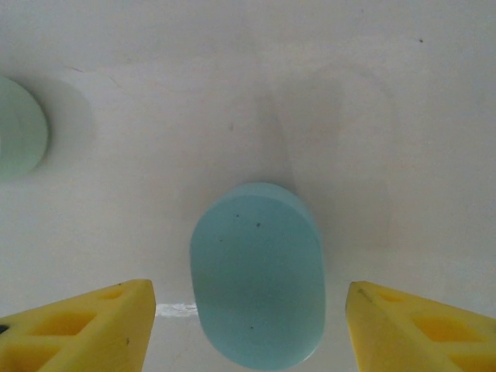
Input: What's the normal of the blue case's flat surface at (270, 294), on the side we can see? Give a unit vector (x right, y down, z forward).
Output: (-0.10, 0.30, -0.95)
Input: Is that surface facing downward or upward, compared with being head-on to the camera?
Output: down
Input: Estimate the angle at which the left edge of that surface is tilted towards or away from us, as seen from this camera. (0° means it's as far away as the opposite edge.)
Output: away by 2 degrees
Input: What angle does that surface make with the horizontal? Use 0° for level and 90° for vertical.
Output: 5 degrees
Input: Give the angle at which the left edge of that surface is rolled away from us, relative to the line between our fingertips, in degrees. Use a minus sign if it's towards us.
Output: 5
